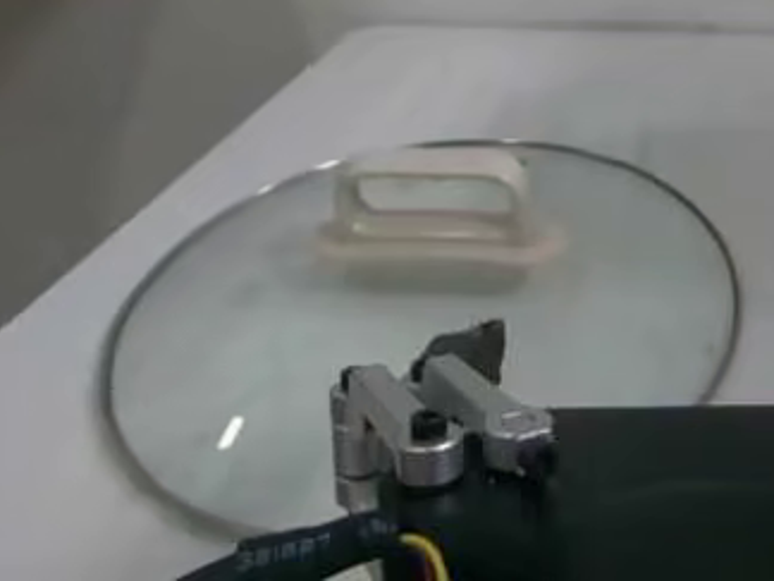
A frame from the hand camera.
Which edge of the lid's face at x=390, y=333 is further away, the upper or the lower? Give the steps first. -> Normal (right, down, forward): x=-0.15, y=-0.78, z=-0.60
Result: upper
